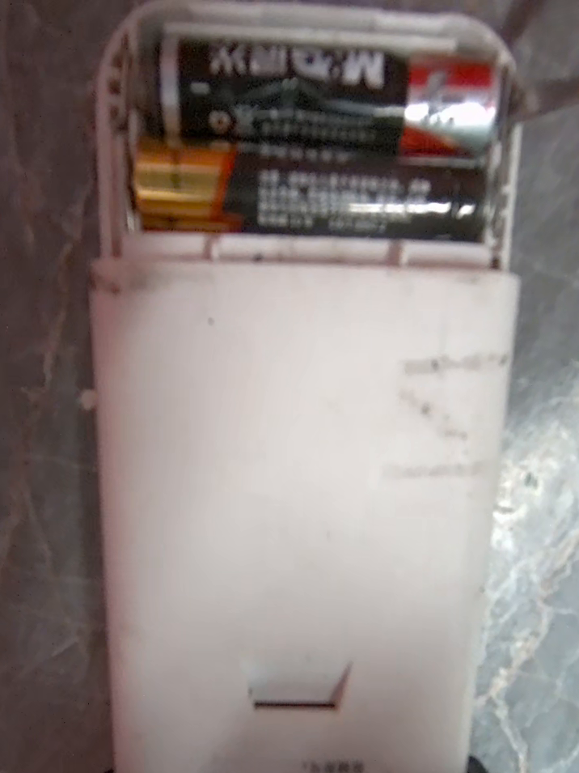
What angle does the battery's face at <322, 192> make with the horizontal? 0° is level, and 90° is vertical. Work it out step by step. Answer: Normal (right, down, forward): [0.05, -0.04, -1.00]
Up: [0.01, 0.05, -1.00]
Result: 6 degrees
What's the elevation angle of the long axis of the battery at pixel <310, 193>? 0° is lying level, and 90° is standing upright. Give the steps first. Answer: Ends: left <132, 177>; right <488, 210>
Axis, right to left (right, down, forward): [-1.00, -0.07, -0.05]
Up: [0.01, 0.05, -1.00]
Result: 2 degrees
